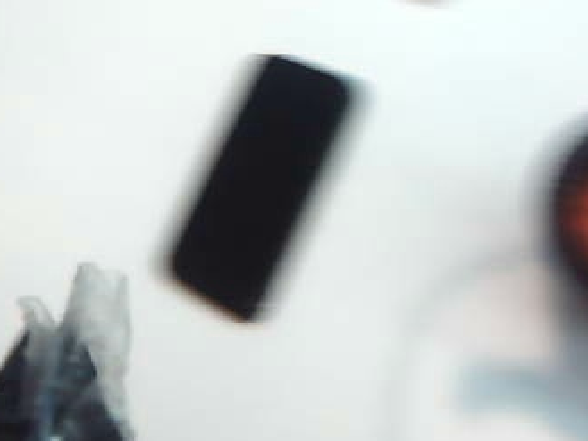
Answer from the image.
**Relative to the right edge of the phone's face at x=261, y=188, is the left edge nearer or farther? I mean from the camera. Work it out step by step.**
Normal (right, down, forward): x=-0.35, y=-0.19, z=-0.92
Result: Farther

